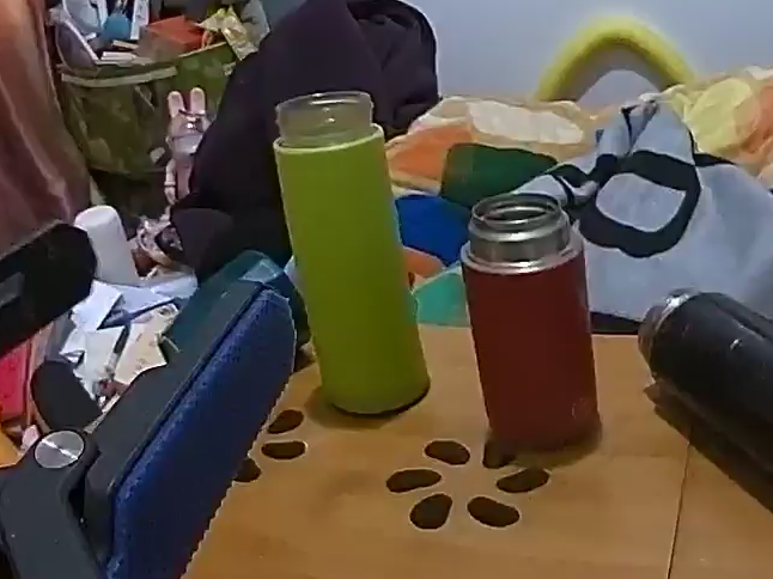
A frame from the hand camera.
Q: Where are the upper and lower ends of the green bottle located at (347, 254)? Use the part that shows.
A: (318, 94) and (385, 412)
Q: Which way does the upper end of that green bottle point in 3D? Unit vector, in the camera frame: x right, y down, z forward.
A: [-0.18, -0.90, -0.39]
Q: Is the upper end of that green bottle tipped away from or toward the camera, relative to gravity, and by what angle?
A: 2 degrees away
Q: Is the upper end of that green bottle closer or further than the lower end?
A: closer
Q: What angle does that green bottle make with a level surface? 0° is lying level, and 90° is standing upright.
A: 87 degrees
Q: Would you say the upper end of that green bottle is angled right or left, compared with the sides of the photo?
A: left
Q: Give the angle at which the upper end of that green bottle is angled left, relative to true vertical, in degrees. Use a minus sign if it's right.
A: 1
